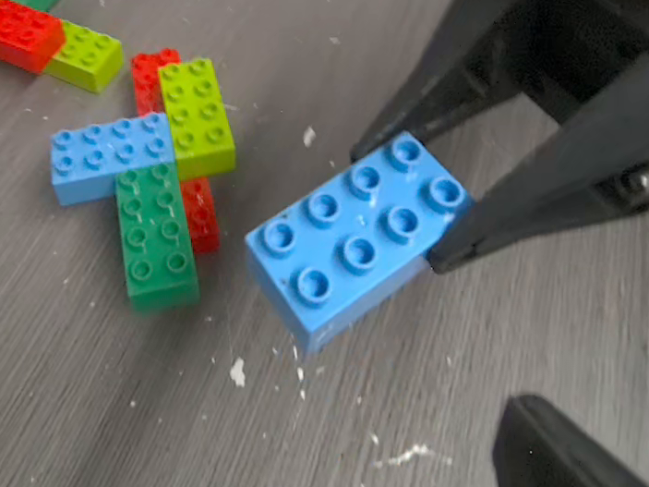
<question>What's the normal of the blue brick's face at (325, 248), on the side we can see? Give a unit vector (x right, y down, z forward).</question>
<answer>x=0.03, y=-0.35, z=-0.93</answer>
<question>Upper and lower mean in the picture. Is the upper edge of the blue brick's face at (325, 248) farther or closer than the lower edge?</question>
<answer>Farther.</answer>
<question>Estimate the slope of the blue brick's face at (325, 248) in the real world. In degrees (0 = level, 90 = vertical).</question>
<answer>12°.</answer>
